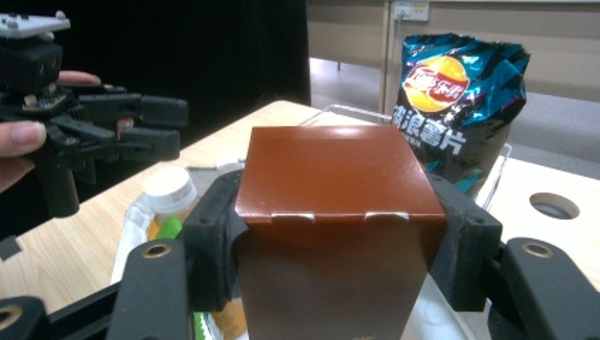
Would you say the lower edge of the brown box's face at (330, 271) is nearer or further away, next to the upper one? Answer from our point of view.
further away
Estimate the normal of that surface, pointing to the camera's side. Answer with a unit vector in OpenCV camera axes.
x=0.05, y=0.54, z=-0.84
